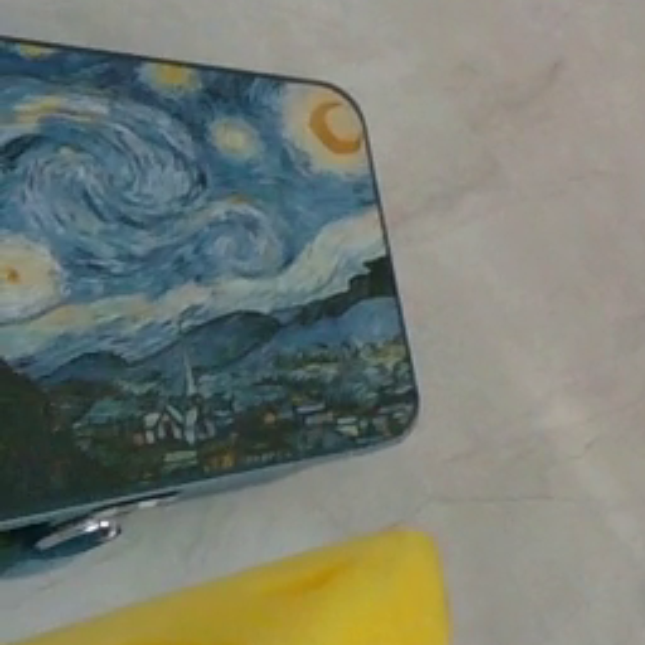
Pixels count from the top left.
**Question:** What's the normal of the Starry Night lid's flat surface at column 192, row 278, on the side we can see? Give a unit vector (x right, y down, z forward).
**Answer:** (0.51, -0.26, -0.82)

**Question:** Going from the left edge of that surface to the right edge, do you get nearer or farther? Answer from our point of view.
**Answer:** farther

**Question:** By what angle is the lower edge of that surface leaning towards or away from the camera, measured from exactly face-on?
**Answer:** 18° towards the camera

